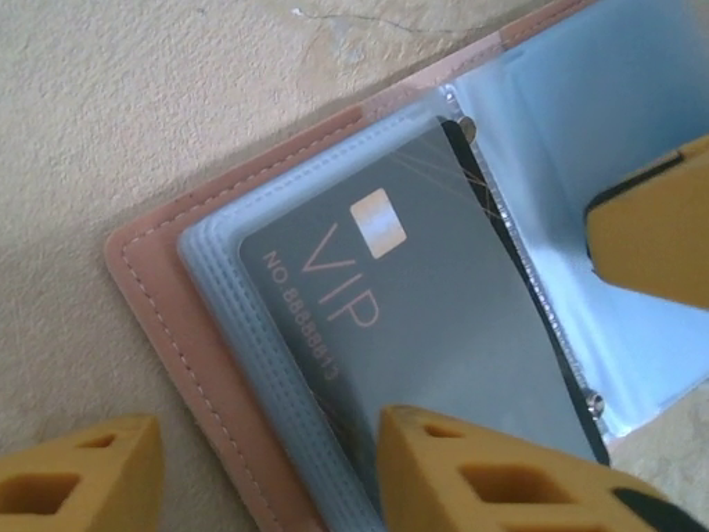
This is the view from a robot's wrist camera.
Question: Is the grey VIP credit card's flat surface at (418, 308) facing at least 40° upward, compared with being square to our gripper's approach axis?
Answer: no

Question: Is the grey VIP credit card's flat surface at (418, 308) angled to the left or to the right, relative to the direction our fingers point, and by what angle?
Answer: 21° to the right

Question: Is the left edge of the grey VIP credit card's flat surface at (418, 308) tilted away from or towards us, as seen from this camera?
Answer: towards us

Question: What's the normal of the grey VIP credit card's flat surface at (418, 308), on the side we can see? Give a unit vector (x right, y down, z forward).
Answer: x=0.47, y=-0.02, z=-0.88

